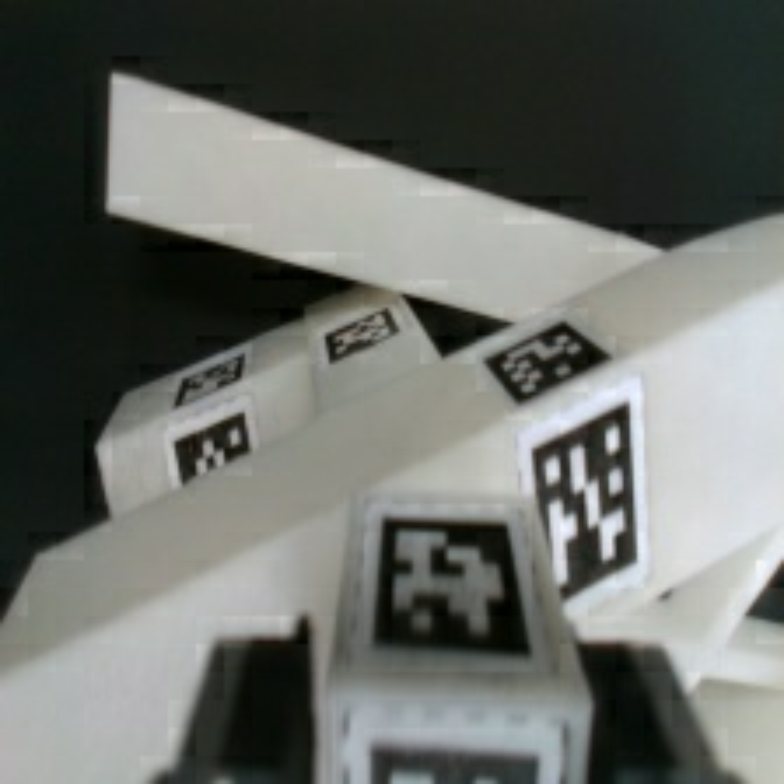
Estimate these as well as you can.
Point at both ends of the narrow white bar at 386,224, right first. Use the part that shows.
651,293 and 108,149
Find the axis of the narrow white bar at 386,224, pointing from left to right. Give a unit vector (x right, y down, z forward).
[0.96, 0.10, 0.27]
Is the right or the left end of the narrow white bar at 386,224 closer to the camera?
Left
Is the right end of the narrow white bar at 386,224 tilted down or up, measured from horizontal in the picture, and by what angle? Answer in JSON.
{"direction": "down", "degrees": 15}
